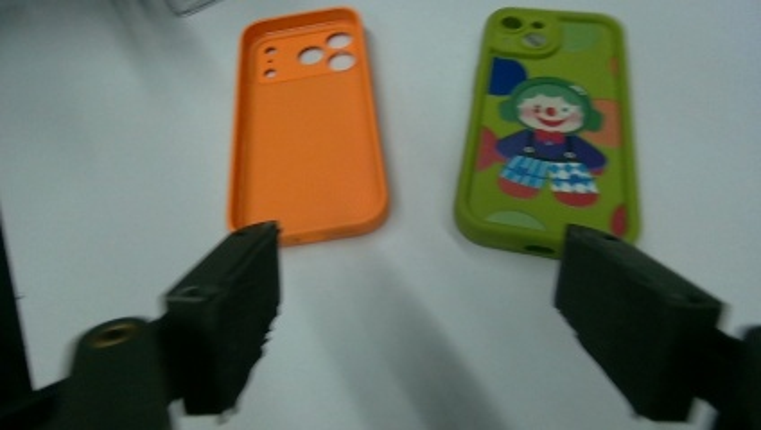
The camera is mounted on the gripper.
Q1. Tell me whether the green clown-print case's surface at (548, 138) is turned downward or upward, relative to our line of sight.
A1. Upward.

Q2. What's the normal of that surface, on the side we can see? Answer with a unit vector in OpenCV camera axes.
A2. [-0.09, -0.48, -0.87]

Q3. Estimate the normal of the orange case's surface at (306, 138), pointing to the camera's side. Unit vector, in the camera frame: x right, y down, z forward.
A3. [-0.11, -0.47, -0.88]

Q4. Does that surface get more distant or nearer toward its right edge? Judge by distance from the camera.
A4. Nearer.

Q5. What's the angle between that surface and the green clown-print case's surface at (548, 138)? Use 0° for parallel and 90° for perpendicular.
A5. 1°.

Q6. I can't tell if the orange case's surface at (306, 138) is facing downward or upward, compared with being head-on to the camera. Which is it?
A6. Upward.

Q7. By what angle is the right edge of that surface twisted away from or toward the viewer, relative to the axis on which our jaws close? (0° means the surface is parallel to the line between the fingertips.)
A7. Toward the viewer by 7°.

